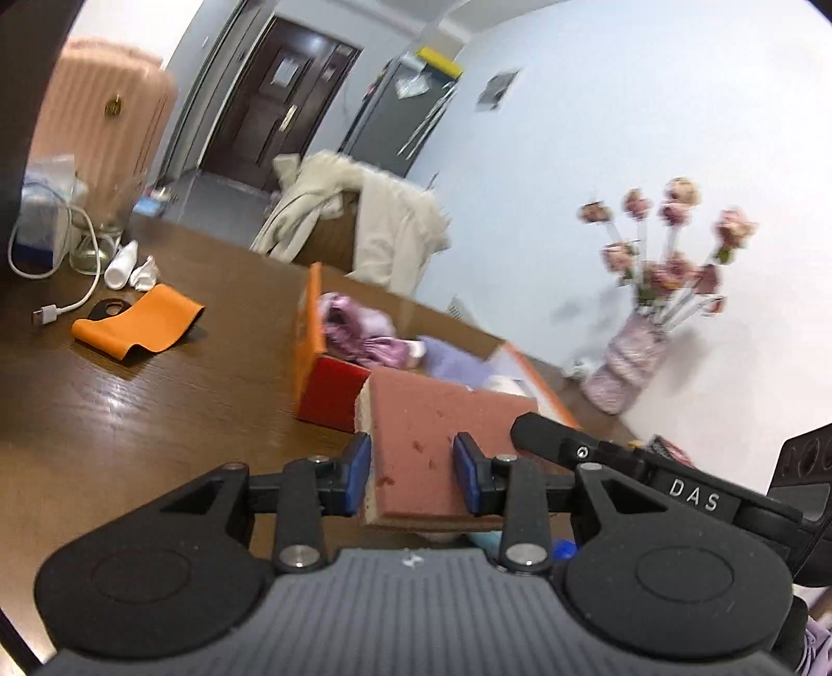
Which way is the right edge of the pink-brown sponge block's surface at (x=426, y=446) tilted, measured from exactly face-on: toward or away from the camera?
away
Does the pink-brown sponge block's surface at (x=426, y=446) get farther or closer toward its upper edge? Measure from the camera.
farther
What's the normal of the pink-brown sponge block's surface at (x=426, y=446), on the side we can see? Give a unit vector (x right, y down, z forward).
(0.39, -0.68, -0.62)
